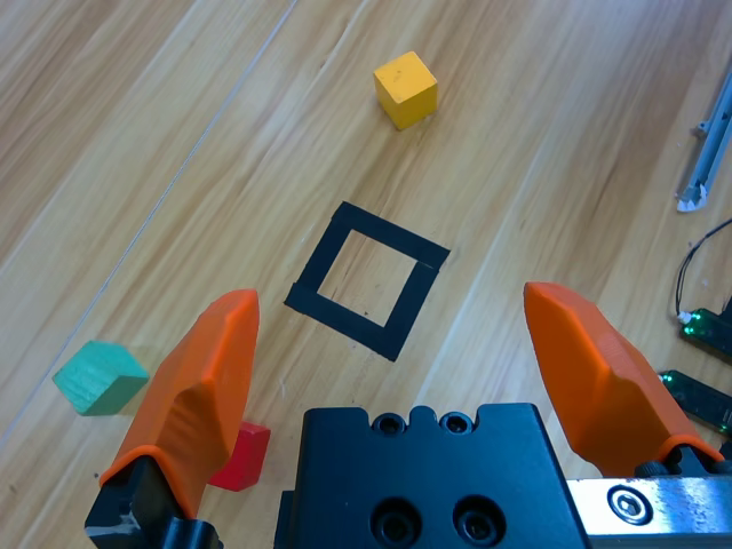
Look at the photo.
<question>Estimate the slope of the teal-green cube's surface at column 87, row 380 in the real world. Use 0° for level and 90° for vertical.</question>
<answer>0 degrees</answer>
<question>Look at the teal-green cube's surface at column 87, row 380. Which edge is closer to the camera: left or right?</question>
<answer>right</answer>
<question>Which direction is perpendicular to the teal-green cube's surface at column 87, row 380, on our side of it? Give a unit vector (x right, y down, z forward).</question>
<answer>(-0.11, -0.27, -0.96)</answer>
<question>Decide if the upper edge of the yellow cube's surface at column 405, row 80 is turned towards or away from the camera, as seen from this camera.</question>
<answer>away</answer>
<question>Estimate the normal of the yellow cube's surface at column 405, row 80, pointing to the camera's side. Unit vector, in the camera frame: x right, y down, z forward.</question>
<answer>(-0.08, -0.29, -0.95)</answer>
